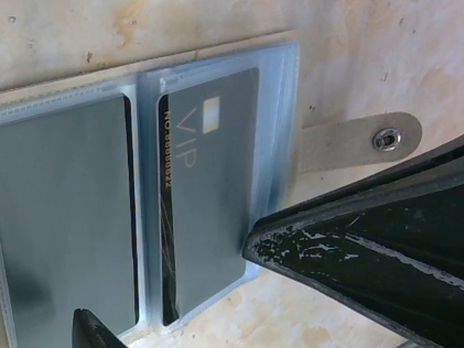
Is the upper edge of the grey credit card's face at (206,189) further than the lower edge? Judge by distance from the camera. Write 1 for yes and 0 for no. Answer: 0
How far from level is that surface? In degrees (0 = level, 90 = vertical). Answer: 2°
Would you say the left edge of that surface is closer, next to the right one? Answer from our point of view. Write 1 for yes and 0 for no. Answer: 1
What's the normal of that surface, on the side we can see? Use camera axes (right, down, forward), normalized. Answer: (0.80, 0.15, -0.59)
